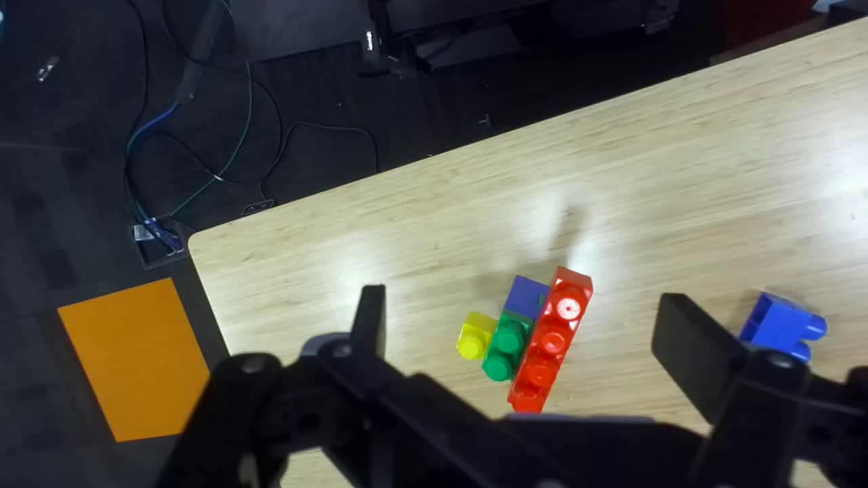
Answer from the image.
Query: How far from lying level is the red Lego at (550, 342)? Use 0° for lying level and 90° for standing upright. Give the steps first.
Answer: Ends: lower (521, 414); upper (578, 272)
Axis, upper to lower (right, down, forward): [-0.26, 0.91, 0.33]
Up: [-0.26, 0.26, -0.93]
Result: 0 deg
